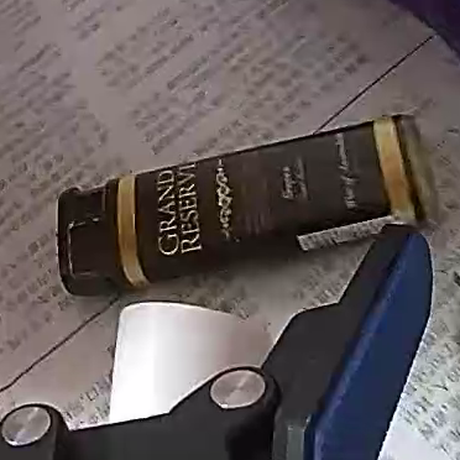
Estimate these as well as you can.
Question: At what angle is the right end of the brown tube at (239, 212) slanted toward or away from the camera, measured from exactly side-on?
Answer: Toward by 15 degrees

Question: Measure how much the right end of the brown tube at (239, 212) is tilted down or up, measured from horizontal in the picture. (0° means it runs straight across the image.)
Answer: Up by 15 degrees

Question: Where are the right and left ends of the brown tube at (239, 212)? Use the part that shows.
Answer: (425, 162) and (55, 258)

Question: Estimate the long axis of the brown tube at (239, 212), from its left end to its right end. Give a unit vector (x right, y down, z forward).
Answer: [0.93, -0.25, -0.26]

